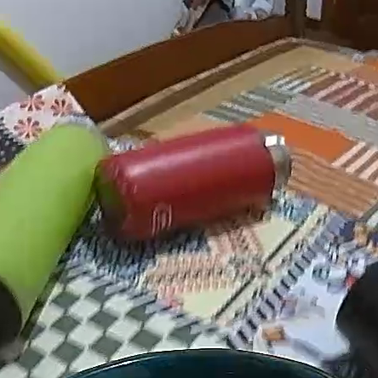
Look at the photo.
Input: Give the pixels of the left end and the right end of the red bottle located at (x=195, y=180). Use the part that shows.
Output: (x=100, y=208) and (x=290, y=156)
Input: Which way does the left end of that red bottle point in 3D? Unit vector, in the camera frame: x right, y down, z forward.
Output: x=-0.88, y=0.26, z=-0.41
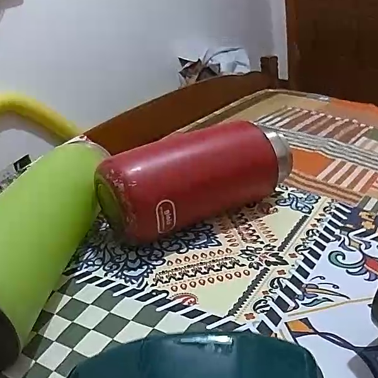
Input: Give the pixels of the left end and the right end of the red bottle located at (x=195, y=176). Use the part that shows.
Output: (x=103, y=212) and (x=289, y=148)
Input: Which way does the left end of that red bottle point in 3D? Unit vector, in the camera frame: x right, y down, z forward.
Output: x=-0.85, y=0.33, z=-0.41
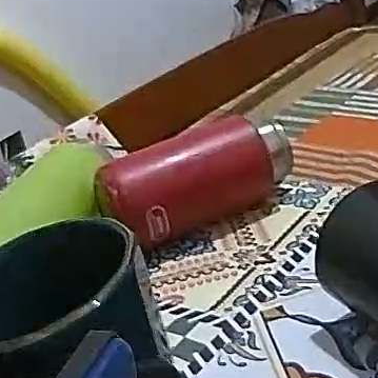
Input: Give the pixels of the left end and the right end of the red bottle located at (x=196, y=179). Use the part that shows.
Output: (x=105, y=219) and (x=288, y=139)
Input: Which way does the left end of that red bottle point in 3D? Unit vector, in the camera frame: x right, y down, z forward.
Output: x=-0.88, y=0.38, z=-0.30
